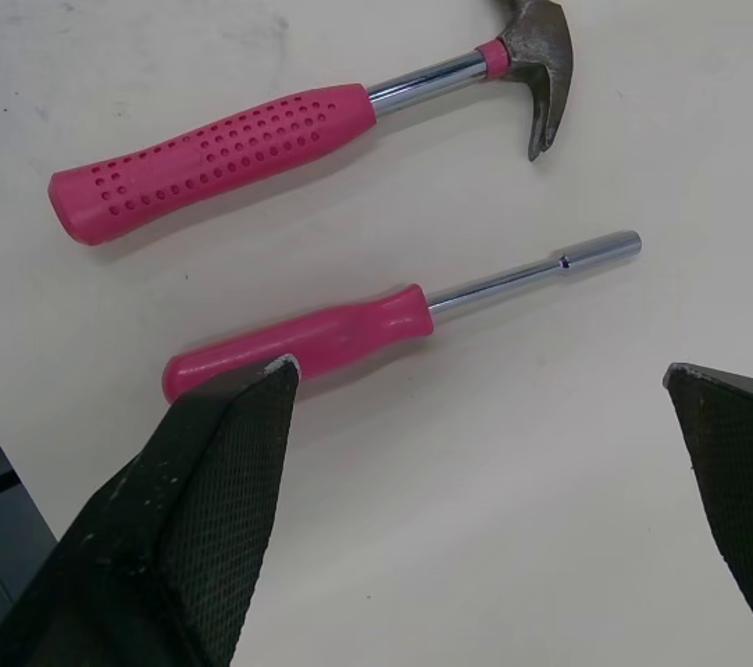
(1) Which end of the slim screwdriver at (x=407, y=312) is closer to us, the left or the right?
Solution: Left.
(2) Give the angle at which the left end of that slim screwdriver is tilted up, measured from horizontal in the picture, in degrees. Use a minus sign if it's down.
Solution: -16
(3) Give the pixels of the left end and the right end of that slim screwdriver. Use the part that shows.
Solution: (x=162, y=385) and (x=642, y=244)
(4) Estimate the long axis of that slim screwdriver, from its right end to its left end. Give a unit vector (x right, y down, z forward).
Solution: [-0.94, 0.29, -0.19]
